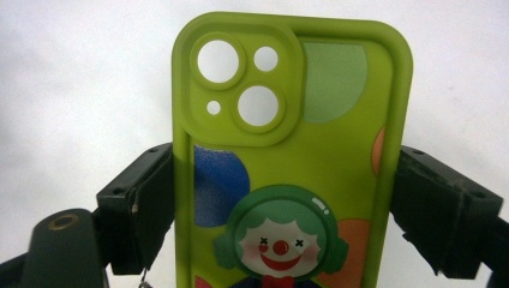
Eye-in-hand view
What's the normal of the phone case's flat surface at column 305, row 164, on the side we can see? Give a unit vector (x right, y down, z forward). x=0.01, y=0.17, z=-0.99
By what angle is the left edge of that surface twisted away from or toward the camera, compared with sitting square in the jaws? 0°
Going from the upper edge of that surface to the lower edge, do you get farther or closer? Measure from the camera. farther
